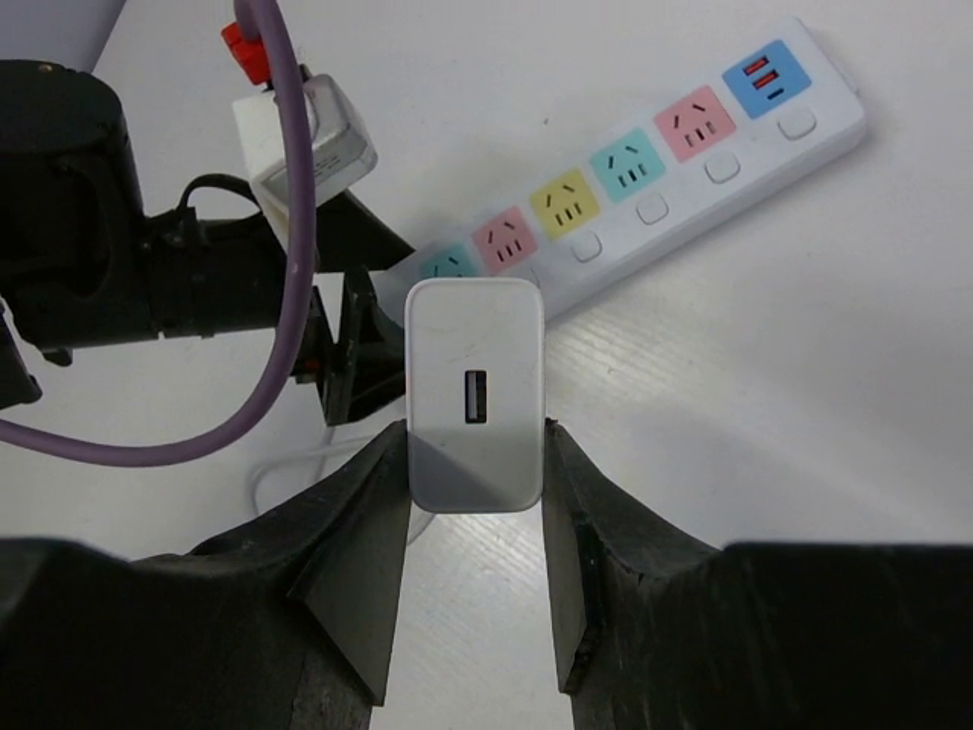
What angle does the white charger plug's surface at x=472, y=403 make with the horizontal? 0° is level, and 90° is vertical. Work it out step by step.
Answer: Normal (right, down, forward): x=0.02, y=0.13, z=-0.99
Up: x=-0.40, y=-0.12, z=-0.91
Result: 29°
